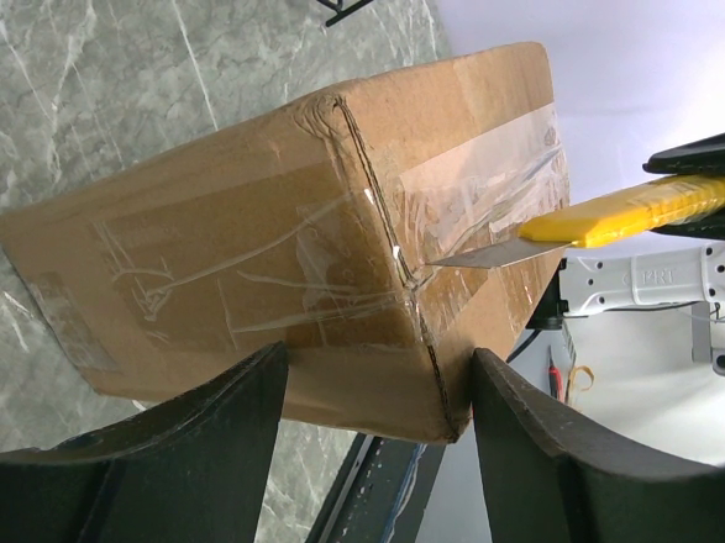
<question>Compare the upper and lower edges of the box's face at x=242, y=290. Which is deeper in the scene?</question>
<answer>Lower.</answer>
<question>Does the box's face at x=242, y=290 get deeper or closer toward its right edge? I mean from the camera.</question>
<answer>Closer.</answer>
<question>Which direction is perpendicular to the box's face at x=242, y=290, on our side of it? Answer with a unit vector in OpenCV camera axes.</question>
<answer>x=-0.52, y=0.44, z=-0.73</answer>
